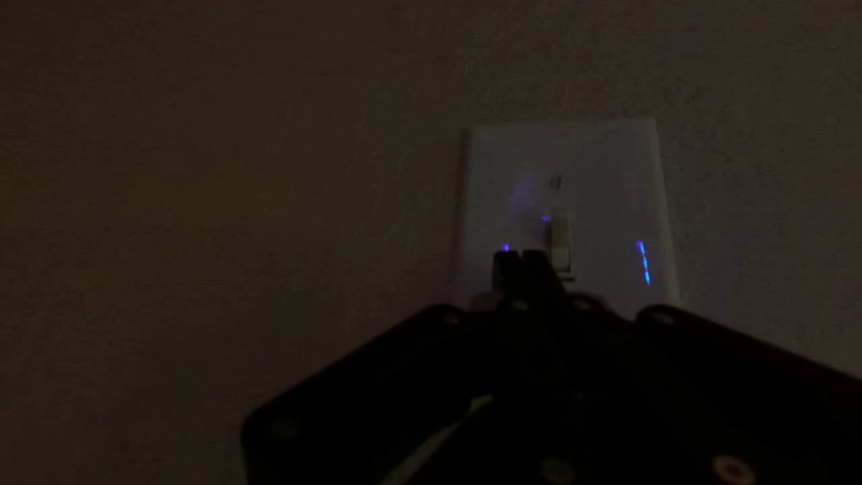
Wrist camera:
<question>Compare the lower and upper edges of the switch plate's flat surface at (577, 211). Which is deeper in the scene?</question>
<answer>The upper edge.</answer>
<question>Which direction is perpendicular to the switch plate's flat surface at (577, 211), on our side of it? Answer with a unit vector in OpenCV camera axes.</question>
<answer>(-0.20, -0.41, -0.89)</answer>
